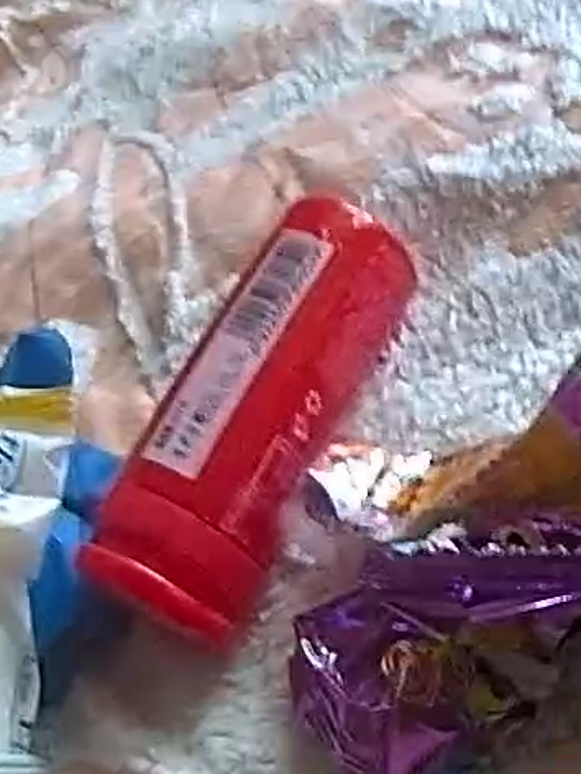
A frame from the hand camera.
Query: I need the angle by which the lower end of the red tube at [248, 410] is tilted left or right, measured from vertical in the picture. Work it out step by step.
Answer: Ends: lower [140, 611]; upper [372, 218]
Result: Left by 31 degrees
